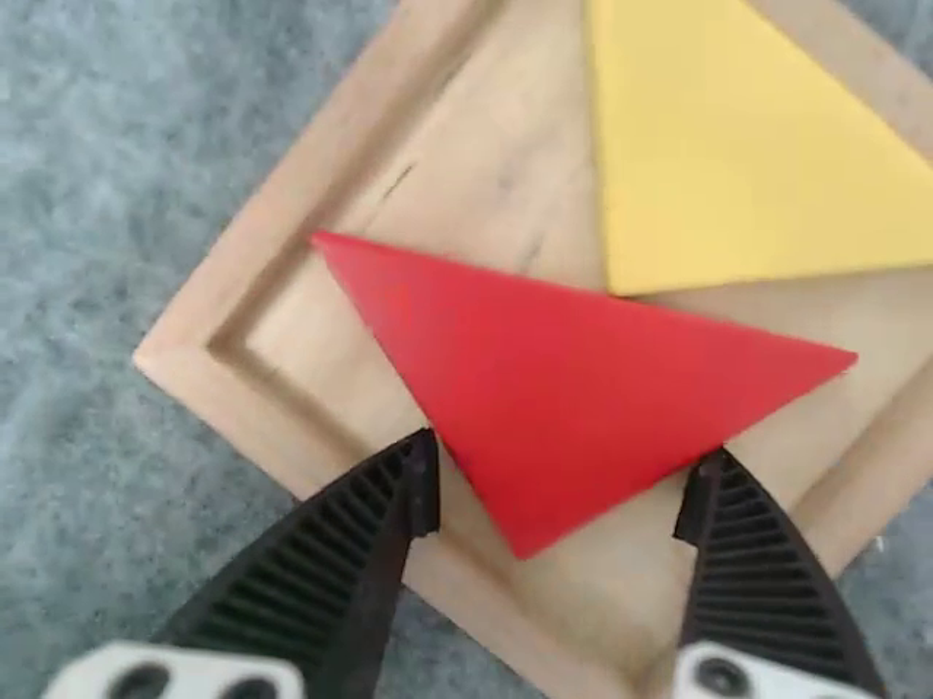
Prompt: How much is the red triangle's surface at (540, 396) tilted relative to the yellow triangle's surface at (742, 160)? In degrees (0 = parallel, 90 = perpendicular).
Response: 4°

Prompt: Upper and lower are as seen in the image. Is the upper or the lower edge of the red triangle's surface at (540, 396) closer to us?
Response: The upper edge

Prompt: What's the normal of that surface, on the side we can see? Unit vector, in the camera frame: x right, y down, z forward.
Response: [-0.14, 0.11, -0.98]

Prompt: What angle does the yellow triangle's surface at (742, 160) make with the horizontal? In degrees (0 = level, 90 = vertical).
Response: 2°

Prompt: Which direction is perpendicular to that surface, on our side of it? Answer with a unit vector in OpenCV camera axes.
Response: [-0.08, 0.10, -0.99]

